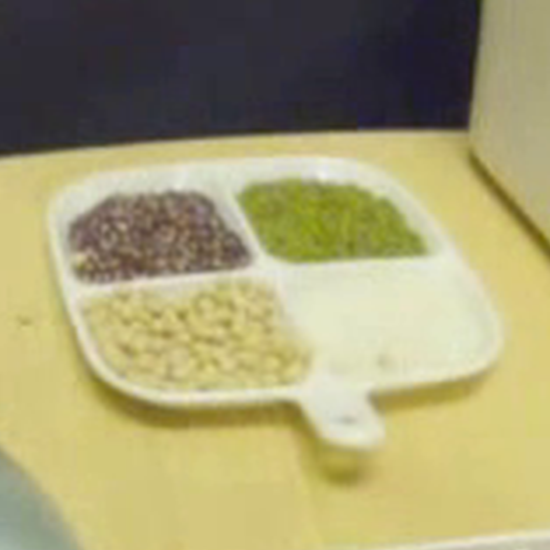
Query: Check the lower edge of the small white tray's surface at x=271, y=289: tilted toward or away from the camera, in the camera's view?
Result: toward the camera
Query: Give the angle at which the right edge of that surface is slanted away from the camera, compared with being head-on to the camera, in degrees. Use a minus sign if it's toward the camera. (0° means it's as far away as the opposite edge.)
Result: 5
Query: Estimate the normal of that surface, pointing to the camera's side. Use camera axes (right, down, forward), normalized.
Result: (0.06, -0.81, -0.59)
